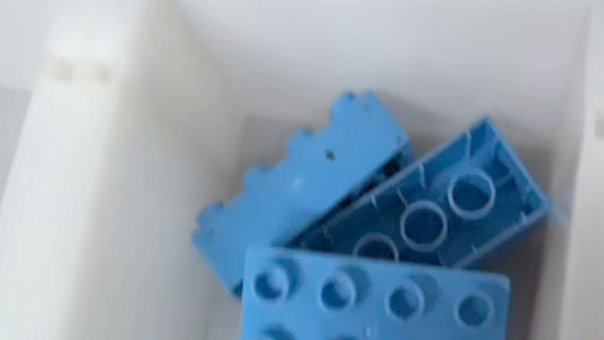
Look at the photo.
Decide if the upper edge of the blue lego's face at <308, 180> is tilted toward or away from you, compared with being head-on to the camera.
Away.
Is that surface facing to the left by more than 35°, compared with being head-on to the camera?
No.
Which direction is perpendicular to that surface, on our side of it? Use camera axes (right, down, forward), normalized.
x=-0.25, y=-0.37, z=-0.90
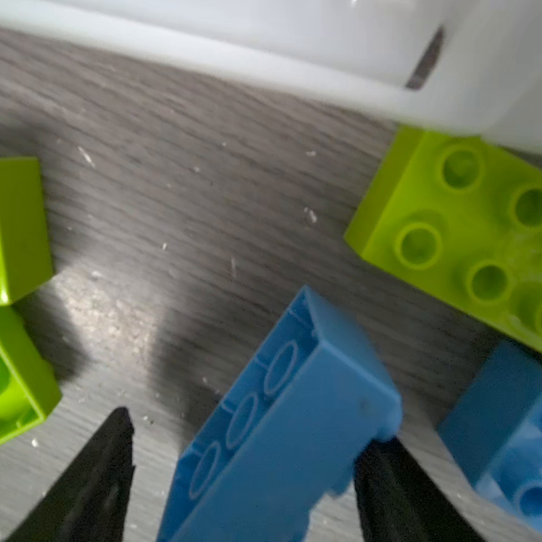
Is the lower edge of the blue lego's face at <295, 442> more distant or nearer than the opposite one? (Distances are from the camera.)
More distant.
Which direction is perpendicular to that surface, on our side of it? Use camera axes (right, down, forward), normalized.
x=0.05, y=0.27, z=-0.96
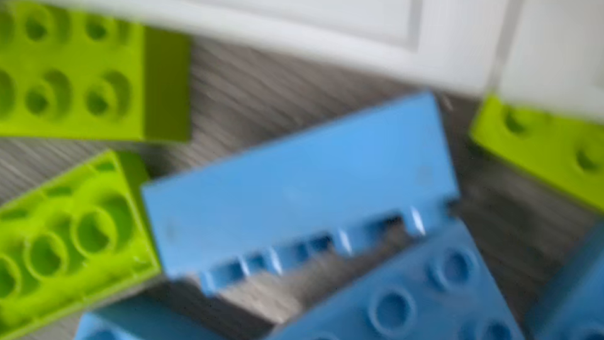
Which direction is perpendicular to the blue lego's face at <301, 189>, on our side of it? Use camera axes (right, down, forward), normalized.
x=-0.34, y=-0.01, z=-0.94
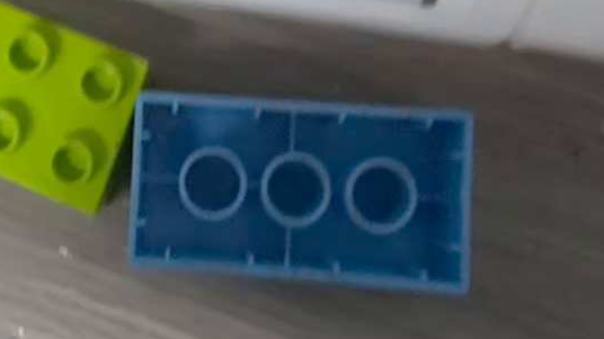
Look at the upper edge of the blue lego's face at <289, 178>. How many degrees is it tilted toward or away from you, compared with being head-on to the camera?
Toward by 4°.
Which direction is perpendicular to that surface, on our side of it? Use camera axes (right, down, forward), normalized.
x=0.12, y=0.05, z=-0.99
